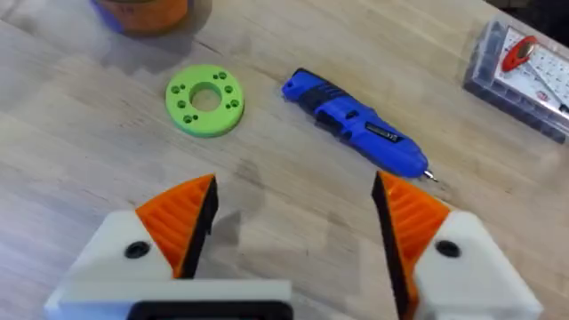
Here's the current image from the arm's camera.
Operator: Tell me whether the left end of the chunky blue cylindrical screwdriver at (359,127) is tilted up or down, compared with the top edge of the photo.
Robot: up
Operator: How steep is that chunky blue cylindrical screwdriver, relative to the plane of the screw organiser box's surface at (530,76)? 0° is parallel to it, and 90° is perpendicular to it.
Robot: 1 degree
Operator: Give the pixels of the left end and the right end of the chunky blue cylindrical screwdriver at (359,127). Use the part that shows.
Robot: (289,76) and (434,182)
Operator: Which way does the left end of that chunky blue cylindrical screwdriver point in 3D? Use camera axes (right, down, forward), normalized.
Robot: (-0.80, -0.59, 0.01)
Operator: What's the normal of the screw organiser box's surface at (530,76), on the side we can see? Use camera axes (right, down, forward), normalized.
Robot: (0.15, -0.20, -0.97)
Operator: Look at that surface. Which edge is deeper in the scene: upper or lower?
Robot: upper
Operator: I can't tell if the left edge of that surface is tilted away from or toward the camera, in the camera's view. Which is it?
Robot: toward
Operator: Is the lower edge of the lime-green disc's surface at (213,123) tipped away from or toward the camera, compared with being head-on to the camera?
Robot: toward
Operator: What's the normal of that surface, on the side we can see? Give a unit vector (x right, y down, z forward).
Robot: (0.19, -0.22, -0.95)
